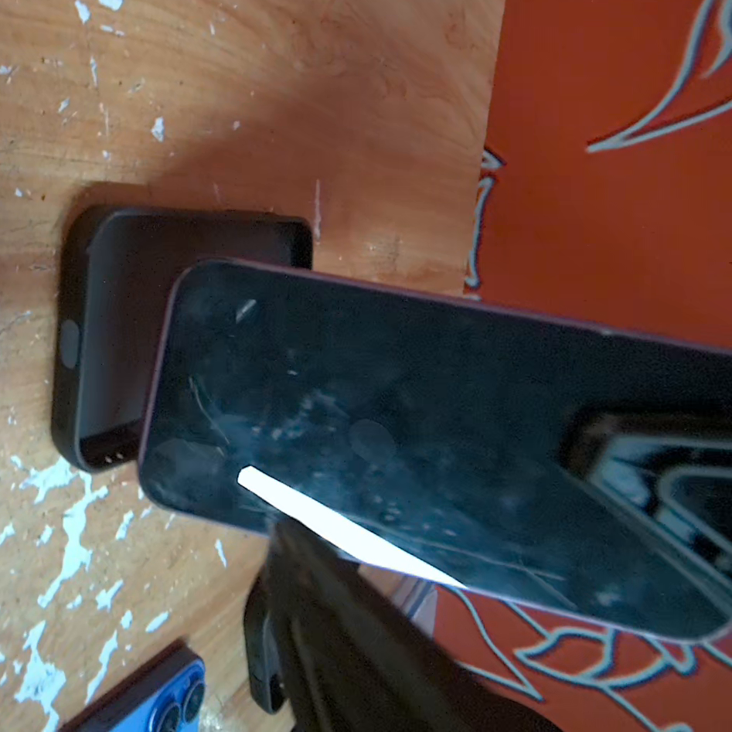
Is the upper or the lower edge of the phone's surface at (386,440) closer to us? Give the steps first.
Normal (right, down, forward): x=0.38, y=0.22, z=-0.90
Result: upper
